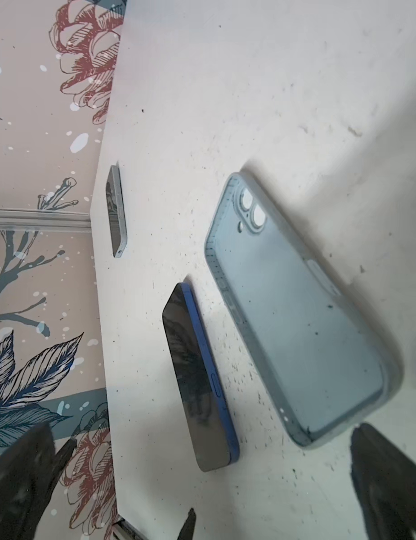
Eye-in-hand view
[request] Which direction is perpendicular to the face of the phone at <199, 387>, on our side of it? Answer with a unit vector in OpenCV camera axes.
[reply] (-0.87, 0.03, -0.49)
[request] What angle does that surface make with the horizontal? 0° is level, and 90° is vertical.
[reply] 1 deg
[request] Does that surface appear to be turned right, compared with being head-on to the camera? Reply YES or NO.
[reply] NO
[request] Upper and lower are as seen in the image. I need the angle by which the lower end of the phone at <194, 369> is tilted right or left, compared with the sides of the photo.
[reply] right by 16 deg
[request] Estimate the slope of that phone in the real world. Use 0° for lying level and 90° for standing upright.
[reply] 1 deg
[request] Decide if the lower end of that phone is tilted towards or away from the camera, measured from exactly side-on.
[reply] towards the camera
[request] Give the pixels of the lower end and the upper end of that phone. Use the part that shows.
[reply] <221, 467> and <170, 286>
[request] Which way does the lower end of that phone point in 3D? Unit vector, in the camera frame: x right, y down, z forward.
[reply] (0.31, 0.81, -0.50)
